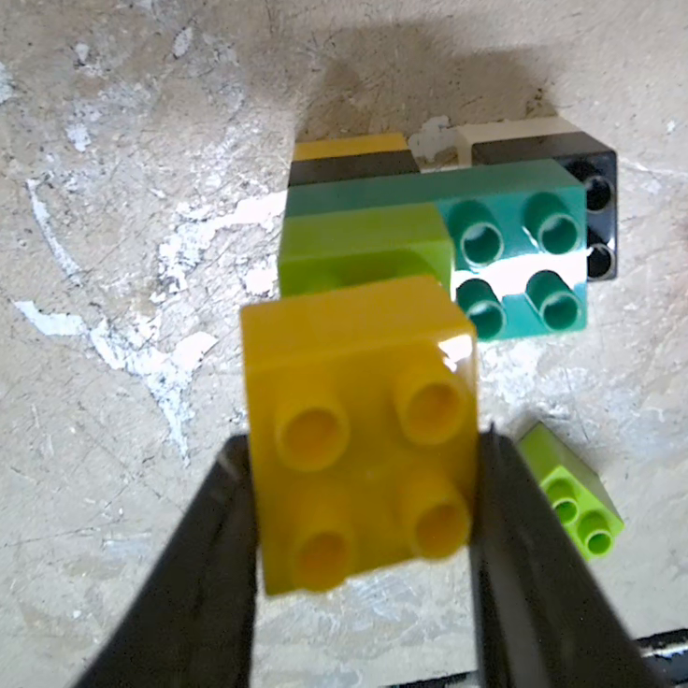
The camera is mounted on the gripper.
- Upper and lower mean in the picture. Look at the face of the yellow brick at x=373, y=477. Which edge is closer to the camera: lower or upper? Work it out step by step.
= Normal (right, down, forward): [0.09, 0.31, -0.95]
Result: upper
